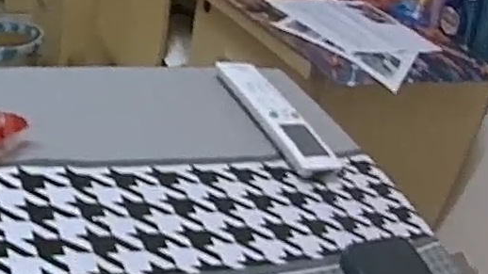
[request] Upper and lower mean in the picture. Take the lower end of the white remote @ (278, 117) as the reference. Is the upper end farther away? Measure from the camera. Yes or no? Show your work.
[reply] Ends: upper (221, 58); lower (331, 179)
Axis, lower to upper (right, down, forward): (-0.47, -0.54, 0.70)
Result: Yes.
